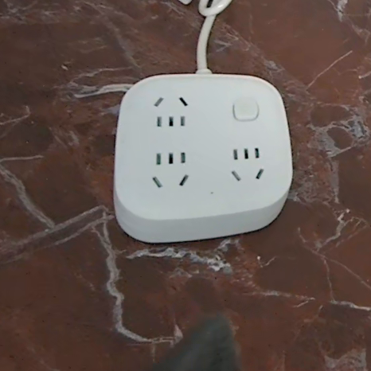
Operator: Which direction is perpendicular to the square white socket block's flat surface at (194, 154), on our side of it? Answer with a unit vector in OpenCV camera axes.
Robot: x=0.03, y=-0.49, z=-0.87
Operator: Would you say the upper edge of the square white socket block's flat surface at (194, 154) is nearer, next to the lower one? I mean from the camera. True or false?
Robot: False.
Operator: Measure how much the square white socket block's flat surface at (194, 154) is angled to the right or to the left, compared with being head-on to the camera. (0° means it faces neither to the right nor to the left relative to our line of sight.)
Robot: To the right by 3°.
